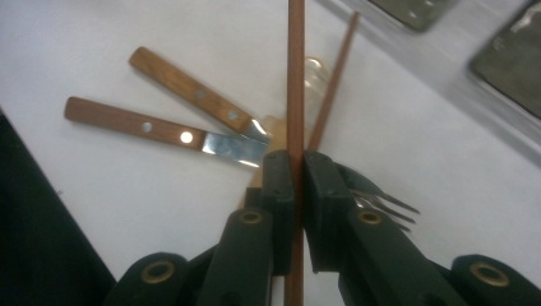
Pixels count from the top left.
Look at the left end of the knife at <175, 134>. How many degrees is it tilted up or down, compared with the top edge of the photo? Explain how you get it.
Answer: Ends: left <66, 106>; right <264, 156>
Result: 14° up.
